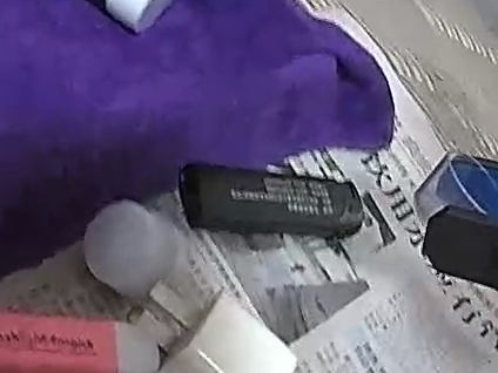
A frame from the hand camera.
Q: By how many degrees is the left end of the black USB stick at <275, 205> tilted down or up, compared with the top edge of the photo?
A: up by 5 deg
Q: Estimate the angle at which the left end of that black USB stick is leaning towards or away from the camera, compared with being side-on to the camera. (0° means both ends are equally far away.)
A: towards the camera by 42 deg
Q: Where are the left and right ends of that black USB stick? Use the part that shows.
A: <180, 198> and <369, 213>
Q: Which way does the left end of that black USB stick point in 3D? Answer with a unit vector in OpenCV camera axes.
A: x=-0.78, y=-0.06, z=-0.62
